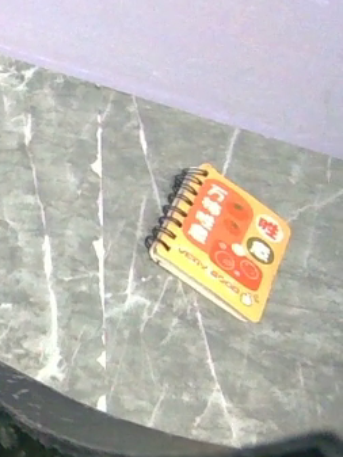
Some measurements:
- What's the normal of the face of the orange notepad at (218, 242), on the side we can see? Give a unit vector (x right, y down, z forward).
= x=0.64, y=-0.45, z=-0.62
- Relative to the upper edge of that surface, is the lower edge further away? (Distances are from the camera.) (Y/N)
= N
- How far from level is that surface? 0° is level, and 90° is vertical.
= 2 degrees
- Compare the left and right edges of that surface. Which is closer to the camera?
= the left edge
